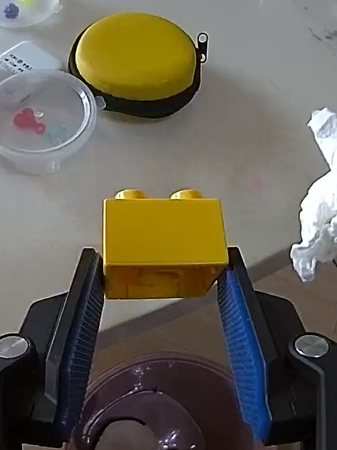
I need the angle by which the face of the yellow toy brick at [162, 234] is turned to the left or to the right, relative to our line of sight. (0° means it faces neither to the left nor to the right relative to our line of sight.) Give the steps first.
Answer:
Normal (right, down, forward): x=0.15, y=-0.38, z=-0.91
Result: 9° to the right.
